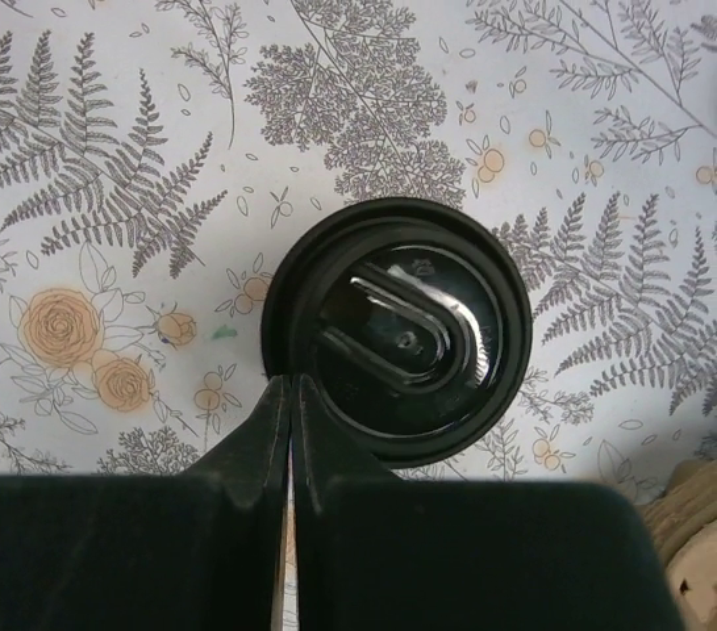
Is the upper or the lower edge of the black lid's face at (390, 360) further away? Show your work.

Normal (right, down, forward): (0.22, 0.10, -0.97)
Result: The lower edge.

